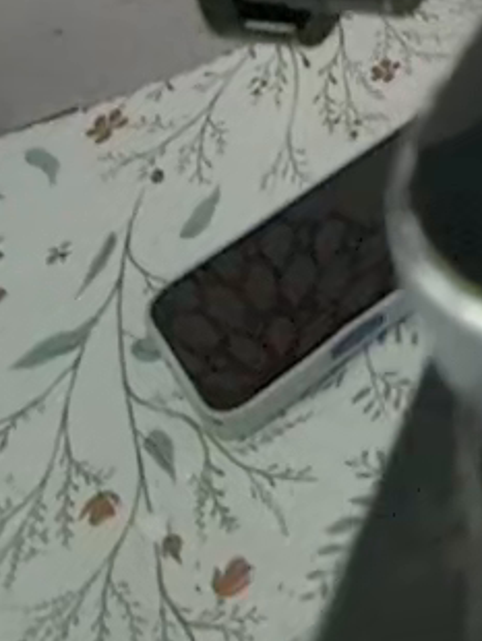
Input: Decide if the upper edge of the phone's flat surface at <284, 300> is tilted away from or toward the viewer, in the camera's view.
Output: Away.
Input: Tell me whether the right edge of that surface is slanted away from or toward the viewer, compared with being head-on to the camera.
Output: Toward.
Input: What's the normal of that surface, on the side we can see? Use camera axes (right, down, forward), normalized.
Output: x=-0.27, y=-0.70, z=-0.66
